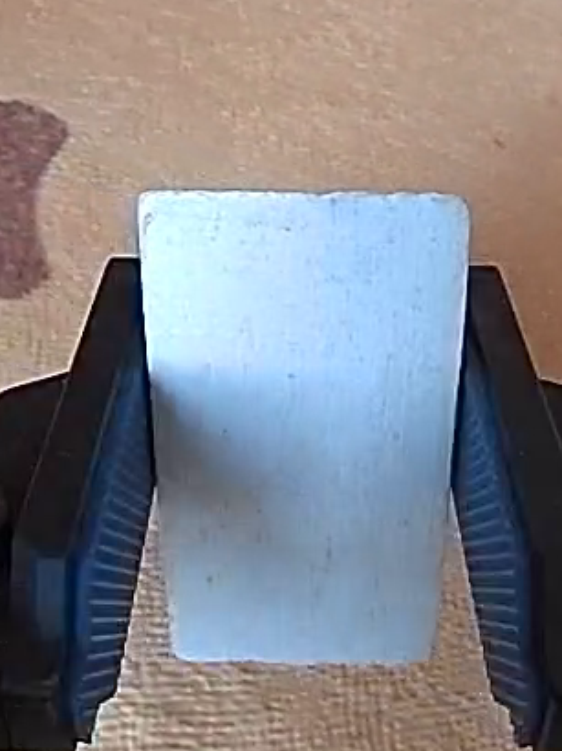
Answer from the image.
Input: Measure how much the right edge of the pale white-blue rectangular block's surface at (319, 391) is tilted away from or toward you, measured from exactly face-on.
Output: Away by 2°.
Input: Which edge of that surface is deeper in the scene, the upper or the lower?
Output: Lower.
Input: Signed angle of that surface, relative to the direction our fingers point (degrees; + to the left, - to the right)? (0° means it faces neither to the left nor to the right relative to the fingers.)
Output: 0
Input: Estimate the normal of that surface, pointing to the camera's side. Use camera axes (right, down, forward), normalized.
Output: [-0.01, 0.54, -0.84]
